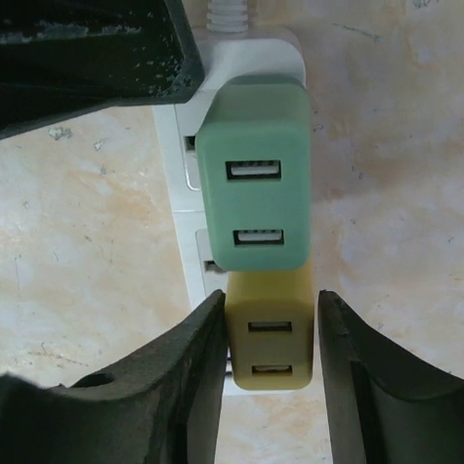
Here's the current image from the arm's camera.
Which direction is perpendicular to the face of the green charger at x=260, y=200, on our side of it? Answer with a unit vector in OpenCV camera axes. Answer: (-0.09, 0.52, -0.85)
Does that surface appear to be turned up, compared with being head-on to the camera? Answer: No.
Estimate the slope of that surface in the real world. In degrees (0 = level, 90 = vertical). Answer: 0 deg.
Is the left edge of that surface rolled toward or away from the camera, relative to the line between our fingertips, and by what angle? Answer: 1 deg toward the camera.
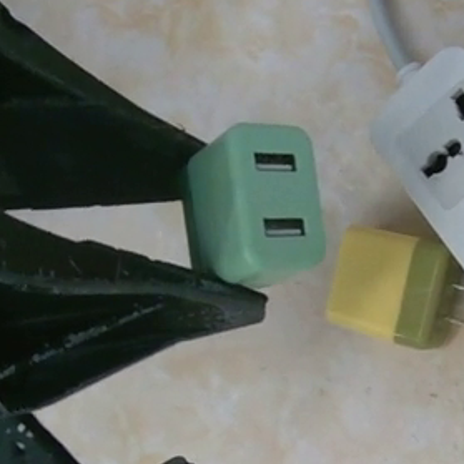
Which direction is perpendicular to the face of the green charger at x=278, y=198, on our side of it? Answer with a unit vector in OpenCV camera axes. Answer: (0.28, -0.21, -0.94)
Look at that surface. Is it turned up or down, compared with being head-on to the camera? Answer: Up.
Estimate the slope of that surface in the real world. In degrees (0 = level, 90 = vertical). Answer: 50 deg.
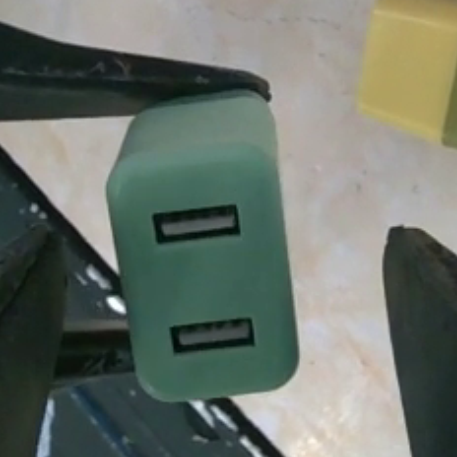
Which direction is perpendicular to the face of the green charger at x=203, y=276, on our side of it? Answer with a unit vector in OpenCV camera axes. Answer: (-0.05, 0.33, -0.94)
